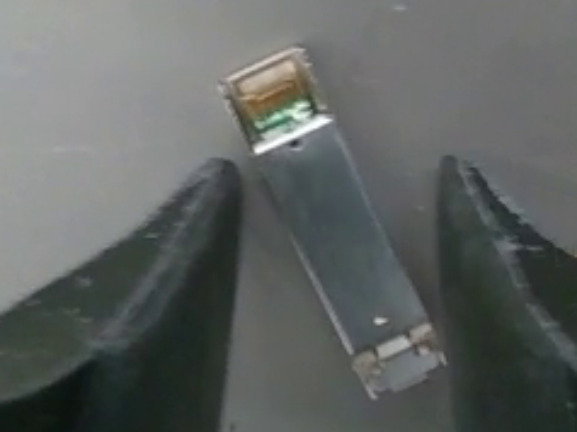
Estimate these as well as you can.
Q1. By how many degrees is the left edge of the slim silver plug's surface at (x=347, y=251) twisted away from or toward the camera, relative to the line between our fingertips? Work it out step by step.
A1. Normal (right, down, forward): (0.03, 0.35, -0.93)
Line between the fingertips: (1.00, 0.01, -0.06)
Result: toward the camera by 5°

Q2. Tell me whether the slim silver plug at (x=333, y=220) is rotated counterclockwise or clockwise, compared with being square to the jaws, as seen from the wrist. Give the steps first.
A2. Ends: upper (x=258, y=61); lower (x=410, y=385)
Axis, lower to upper (right, down, forward): (-0.41, -0.85, -0.33)
Fingers: (0.04, -0.86, 0.51)
Result: counterclockwise

